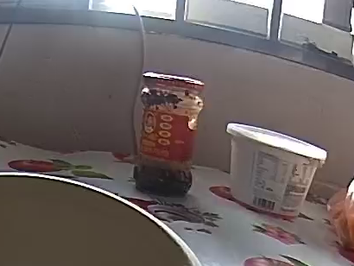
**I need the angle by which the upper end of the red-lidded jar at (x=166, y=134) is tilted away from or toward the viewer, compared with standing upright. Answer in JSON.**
{"direction": "none", "degrees": 0}

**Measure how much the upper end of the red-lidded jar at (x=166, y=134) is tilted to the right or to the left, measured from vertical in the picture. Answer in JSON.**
{"direction": "right", "degrees": 5}

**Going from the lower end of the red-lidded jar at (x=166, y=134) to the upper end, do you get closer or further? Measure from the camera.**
Closer.

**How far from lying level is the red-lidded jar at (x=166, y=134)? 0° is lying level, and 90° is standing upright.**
89 degrees.

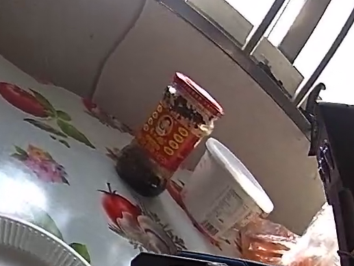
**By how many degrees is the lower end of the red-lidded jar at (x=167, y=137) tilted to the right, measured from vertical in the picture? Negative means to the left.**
-37

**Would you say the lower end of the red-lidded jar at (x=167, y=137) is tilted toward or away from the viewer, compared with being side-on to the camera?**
Away.

